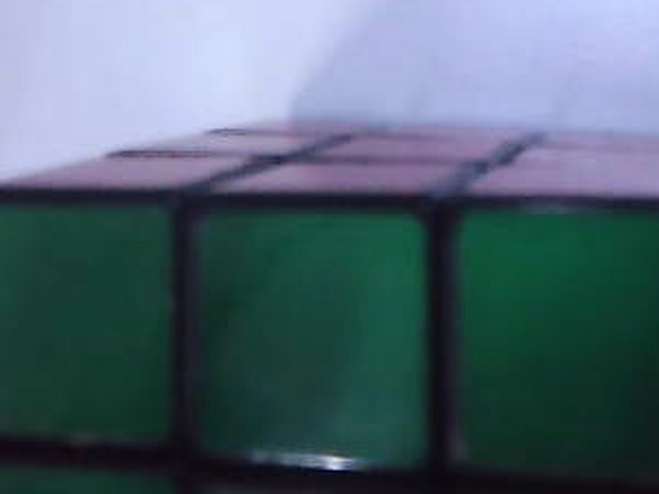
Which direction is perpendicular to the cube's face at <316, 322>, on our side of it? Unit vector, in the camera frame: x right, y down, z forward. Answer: [-0.29, 0.24, -0.93]
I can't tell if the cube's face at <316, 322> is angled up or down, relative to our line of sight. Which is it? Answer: Down.
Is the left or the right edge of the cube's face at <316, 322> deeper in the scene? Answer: The left edge.
